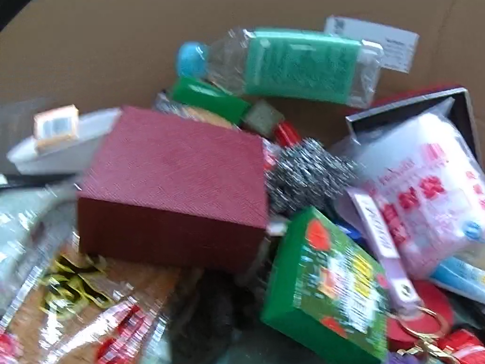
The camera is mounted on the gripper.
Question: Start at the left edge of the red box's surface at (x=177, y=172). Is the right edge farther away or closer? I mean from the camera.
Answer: Farther away

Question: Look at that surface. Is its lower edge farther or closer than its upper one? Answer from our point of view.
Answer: Closer

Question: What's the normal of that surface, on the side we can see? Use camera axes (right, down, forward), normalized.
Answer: [0.35, -0.71, -0.62]

